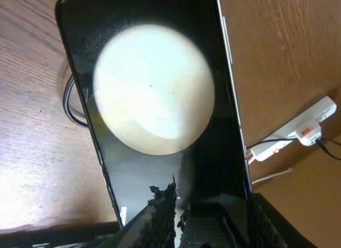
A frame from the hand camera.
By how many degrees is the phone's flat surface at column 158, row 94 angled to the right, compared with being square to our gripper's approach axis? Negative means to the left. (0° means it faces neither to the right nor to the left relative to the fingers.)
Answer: -3
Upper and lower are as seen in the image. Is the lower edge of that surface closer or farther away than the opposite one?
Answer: Farther away
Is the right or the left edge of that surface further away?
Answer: Left
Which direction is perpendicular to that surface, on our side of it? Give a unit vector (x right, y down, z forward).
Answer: x=-0.24, y=0.32, z=-0.92
